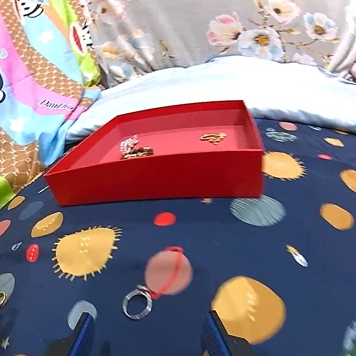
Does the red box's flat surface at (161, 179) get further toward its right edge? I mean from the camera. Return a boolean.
false

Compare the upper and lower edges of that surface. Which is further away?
the lower edge

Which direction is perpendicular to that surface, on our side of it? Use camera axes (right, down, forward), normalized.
[-0.17, 0.53, -0.83]

